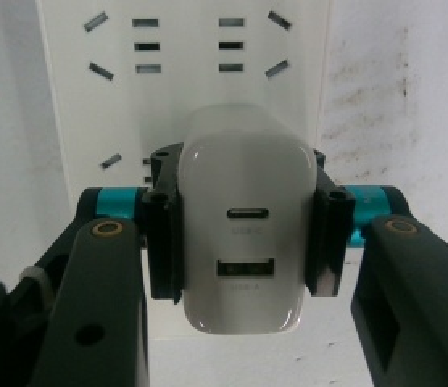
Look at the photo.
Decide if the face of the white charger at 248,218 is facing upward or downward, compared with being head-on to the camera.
Down.
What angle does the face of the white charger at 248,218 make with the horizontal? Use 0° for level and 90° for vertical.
11 deg.
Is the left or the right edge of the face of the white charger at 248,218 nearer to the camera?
Left.
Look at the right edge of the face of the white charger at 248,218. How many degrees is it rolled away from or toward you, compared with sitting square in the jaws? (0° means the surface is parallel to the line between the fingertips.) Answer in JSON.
{"direction": "away", "degrees": 1}
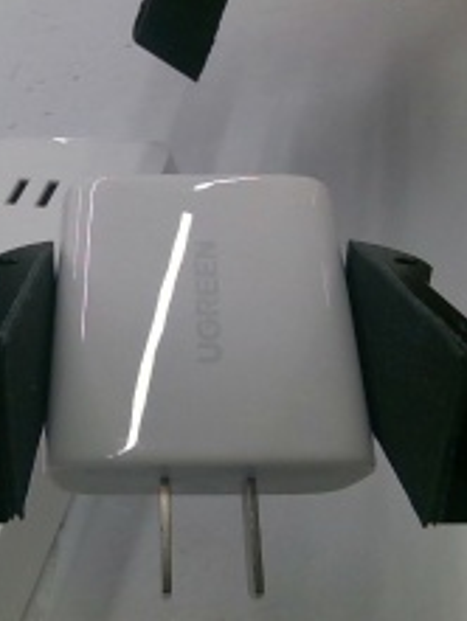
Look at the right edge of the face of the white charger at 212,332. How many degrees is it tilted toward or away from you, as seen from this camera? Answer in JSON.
{"direction": "away", "degrees": 5}
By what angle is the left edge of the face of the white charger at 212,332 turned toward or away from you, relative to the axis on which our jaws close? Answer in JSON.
{"direction": "away", "degrees": 1}
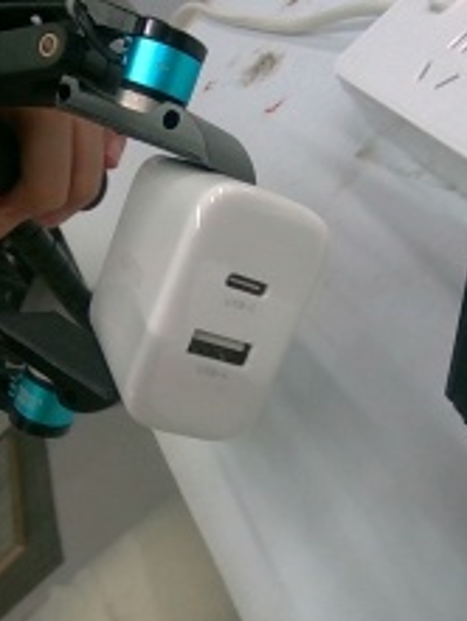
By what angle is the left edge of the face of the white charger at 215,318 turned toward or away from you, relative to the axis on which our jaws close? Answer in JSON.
{"direction": "toward", "degrees": 7}
